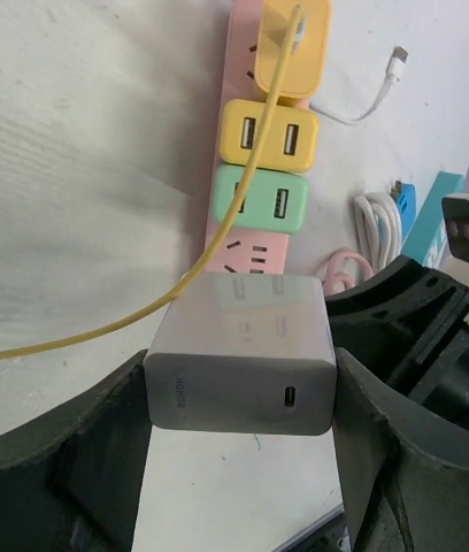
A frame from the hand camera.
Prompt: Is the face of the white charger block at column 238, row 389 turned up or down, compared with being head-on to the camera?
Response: Down.

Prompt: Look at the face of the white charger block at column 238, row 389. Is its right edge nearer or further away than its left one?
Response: Nearer.

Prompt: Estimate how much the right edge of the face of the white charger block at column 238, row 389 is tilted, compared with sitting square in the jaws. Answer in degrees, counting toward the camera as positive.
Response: 4

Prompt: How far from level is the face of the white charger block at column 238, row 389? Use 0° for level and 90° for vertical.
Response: 58 degrees.

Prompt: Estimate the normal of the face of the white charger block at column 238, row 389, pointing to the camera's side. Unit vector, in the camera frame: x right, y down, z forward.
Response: [-0.14, 0.34, -0.93]

